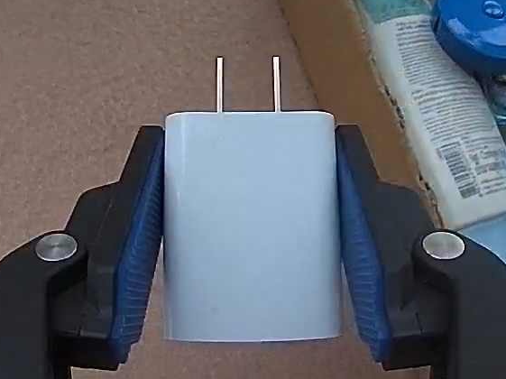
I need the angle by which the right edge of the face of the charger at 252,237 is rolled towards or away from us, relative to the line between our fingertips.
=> 0 degrees.
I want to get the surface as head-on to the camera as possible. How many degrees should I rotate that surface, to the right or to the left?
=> Turn it to the left by 1 degree.
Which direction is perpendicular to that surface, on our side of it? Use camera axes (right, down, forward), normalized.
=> x=0.02, y=-0.10, z=-0.99
